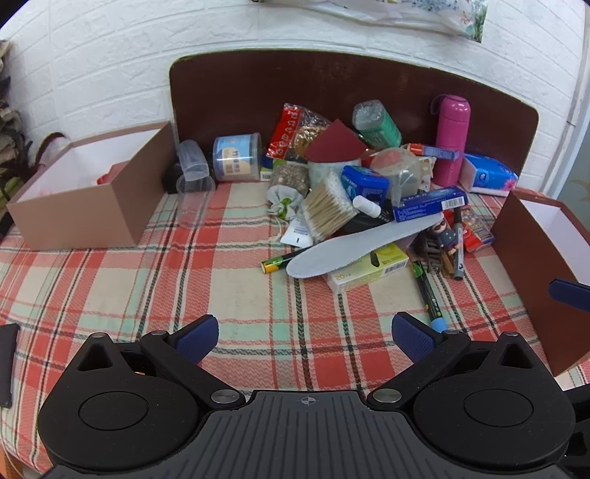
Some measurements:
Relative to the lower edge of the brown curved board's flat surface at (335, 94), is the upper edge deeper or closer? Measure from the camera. closer
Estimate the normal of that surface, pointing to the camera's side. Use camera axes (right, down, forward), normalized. (0.02, 0.64, -0.77)
